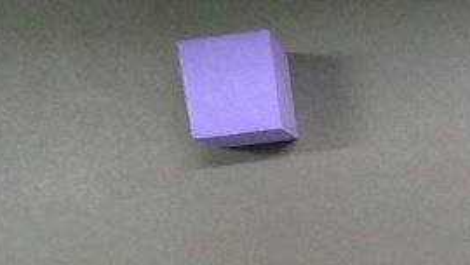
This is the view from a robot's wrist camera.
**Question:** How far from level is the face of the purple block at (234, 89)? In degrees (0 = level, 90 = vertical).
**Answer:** 1 deg.

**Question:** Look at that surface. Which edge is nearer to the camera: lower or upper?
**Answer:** The lower edge.

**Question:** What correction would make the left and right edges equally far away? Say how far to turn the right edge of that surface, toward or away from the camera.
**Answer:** Turn it away from the camera by 14 deg.

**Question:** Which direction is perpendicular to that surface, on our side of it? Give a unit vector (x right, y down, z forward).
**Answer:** [-0.25, -0.09, -0.96]

